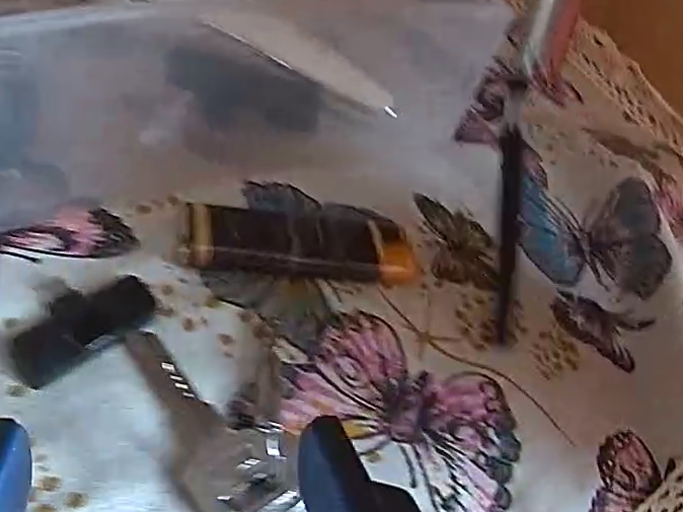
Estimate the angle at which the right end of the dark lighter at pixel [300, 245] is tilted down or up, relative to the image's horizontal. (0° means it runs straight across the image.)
down by 5°
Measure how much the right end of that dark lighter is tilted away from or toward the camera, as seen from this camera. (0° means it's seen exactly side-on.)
away from the camera by 21°
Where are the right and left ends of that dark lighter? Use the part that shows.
[420, 256] and [180, 235]
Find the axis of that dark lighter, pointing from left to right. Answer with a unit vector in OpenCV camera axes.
x=0.91, y=0.07, z=0.41
